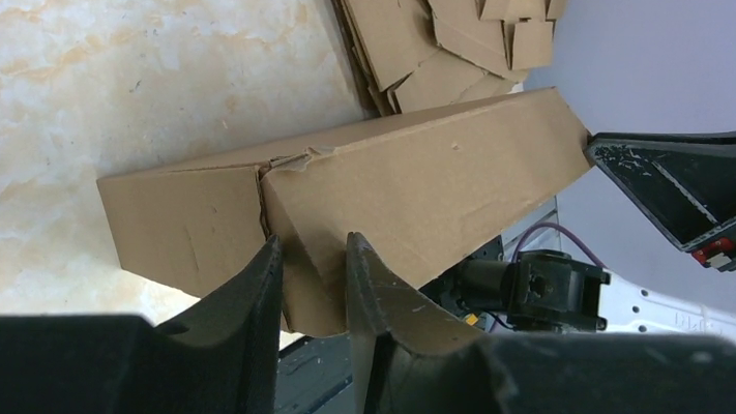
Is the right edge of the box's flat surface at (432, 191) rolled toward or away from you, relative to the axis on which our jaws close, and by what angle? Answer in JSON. {"direction": "away", "degrees": 32}
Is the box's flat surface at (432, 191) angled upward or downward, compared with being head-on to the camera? up
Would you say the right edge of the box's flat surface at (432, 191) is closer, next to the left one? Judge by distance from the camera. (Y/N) N
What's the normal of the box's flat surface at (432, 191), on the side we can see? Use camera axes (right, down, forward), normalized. [0.62, -0.32, -0.71]
